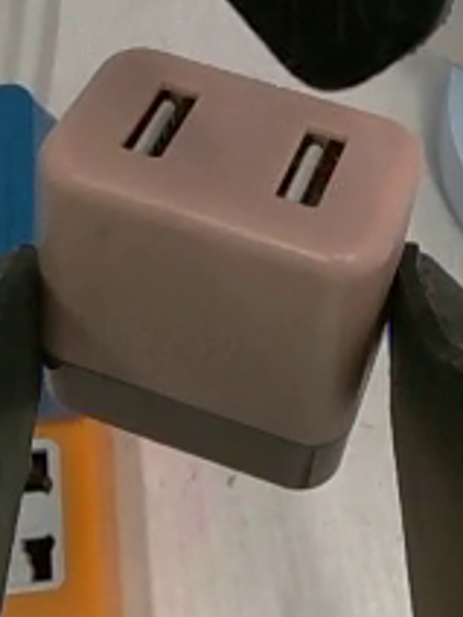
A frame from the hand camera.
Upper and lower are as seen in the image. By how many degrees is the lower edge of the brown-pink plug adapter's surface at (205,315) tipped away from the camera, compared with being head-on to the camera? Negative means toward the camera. 45
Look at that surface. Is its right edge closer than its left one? yes
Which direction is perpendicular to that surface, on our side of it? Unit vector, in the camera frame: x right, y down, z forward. (-0.30, 0.67, -0.68)
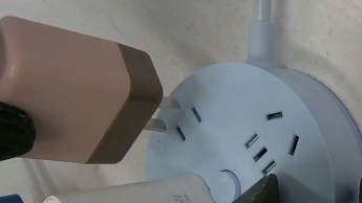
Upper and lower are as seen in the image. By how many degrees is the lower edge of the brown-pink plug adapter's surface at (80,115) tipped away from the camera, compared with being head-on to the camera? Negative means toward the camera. 44
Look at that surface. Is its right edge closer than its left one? no
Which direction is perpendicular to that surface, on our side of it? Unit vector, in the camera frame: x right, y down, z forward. (0.28, 0.66, -0.70)
